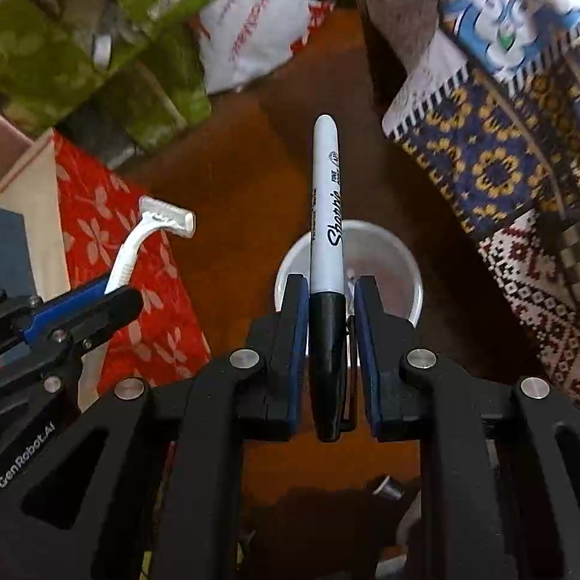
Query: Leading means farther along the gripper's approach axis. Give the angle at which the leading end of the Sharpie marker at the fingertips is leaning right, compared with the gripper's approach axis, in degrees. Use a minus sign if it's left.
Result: -1
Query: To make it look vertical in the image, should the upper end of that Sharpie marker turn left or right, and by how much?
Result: Turn it 1° right
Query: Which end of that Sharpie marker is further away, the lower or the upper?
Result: Upper
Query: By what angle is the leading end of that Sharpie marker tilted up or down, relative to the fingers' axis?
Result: 35° up
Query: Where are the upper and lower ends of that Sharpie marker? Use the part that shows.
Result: (x=324, y=114) and (x=330, y=441)
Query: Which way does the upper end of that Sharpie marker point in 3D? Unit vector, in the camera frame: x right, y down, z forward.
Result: x=0.04, y=-0.90, z=0.42
